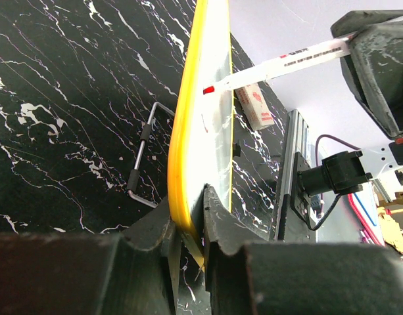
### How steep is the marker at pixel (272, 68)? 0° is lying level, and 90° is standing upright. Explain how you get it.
Ends: right (357, 40); left (203, 92)
Axis, left to right (right, down, forward): [0.95, -0.30, -0.06]
Up: [0.70, -0.36, -0.62]
Result: 55 deg.

